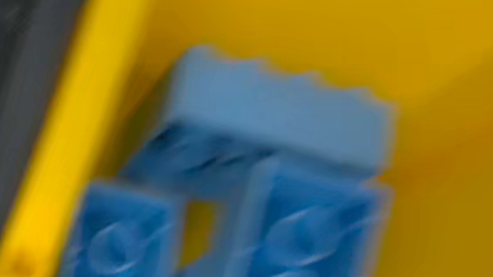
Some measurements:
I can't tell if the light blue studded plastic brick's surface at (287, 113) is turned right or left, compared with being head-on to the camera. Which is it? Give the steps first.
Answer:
Normal (right, down, forward): x=0.54, y=-0.48, z=-0.69
Result: Right.
